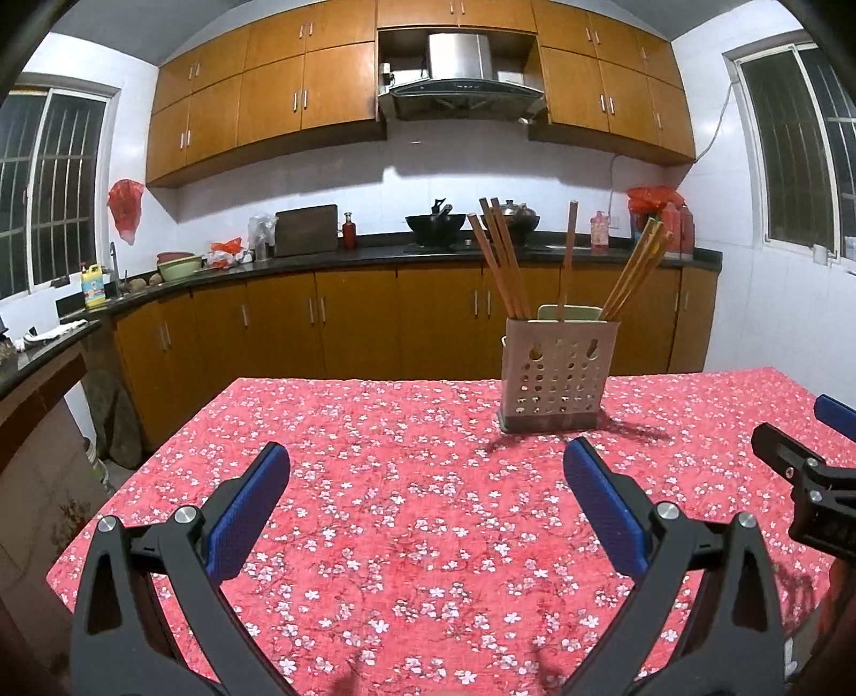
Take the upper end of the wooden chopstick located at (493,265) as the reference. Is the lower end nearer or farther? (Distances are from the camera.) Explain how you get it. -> Ends: lower (514,318); upper (470,213)
Axis, upper to lower (right, down, forward): x=0.43, y=0.72, z=0.55
Result: Farther
